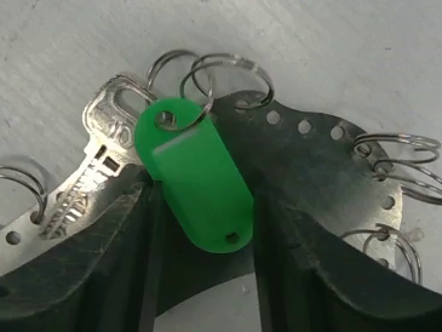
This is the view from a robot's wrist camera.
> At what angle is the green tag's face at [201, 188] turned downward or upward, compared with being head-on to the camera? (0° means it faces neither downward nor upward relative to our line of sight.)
11 degrees downward
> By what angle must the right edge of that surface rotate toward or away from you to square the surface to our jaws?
turn it 4 degrees toward me
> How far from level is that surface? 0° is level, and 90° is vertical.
5 degrees
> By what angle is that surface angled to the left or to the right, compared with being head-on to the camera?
2 degrees to the right
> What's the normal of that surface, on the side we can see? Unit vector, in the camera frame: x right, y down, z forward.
[0.08, 0.15, -0.98]
